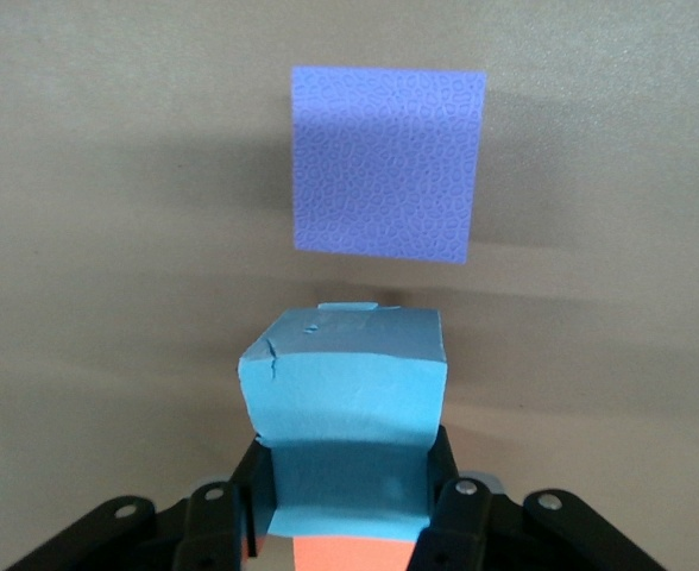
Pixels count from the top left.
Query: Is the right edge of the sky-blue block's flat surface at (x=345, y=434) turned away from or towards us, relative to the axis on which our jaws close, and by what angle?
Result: Towards us by 3 degrees
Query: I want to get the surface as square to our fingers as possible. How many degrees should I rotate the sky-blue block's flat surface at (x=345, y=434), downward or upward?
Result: Turn it upward by 8 degrees
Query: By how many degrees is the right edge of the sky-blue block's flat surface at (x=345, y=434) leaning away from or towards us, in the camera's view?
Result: Towards us by 8 degrees
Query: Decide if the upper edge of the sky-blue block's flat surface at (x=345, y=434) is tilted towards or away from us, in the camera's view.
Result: Towards us
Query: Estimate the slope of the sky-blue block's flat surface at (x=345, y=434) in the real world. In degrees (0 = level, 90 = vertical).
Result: 9 degrees
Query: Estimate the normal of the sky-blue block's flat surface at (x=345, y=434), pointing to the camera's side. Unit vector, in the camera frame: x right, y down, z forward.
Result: (-0.11, 0.24, -0.96)
